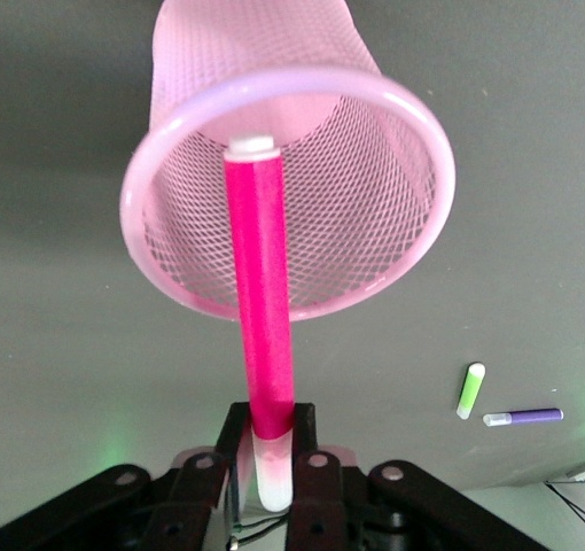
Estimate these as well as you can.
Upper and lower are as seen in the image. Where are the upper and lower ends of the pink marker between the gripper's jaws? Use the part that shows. (255, 135) and (277, 510)
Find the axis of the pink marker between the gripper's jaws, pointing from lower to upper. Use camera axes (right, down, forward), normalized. [-0.02, -0.89, -0.45]
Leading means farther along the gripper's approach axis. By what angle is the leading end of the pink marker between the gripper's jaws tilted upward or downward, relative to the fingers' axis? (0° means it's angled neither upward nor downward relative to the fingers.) downward by 68 degrees
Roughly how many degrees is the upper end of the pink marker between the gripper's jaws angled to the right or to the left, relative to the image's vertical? to the left by 3 degrees
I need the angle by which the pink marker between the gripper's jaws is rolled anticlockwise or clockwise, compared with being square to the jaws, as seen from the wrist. 0 degrees
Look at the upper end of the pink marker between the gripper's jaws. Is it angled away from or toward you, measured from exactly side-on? toward me
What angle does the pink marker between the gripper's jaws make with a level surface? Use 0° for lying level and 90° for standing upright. 24 degrees
